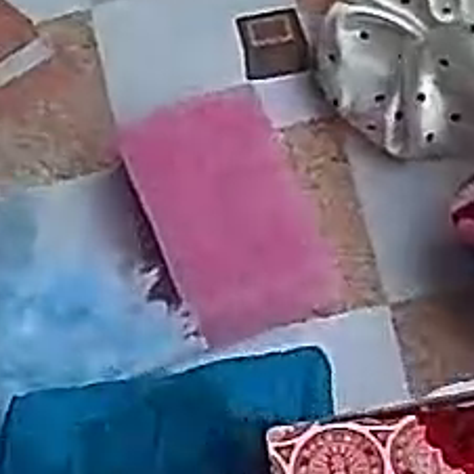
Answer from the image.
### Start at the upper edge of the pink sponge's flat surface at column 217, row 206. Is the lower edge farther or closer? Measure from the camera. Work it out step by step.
Normal (right, down, forward): [-0.13, -0.47, -0.87]
Result: Closer

